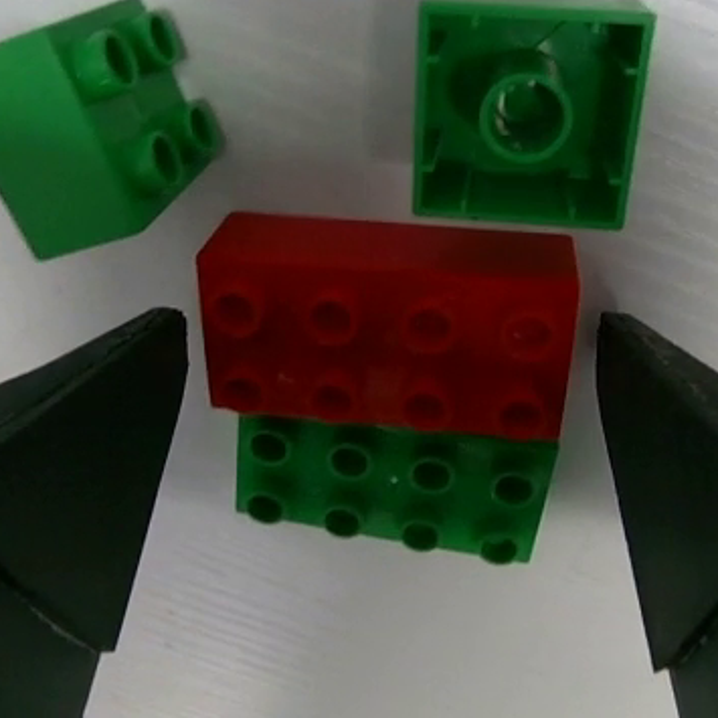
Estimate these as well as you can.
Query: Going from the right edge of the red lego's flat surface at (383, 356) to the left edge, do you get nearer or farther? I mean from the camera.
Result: Farther
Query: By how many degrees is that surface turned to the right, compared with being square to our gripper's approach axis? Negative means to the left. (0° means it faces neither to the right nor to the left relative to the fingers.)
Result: -7
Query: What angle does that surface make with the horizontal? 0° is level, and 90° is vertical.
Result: 2°
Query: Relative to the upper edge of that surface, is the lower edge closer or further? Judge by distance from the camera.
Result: Further
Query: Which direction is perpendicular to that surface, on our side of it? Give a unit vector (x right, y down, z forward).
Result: [-0.18, 0.53, -0.83]
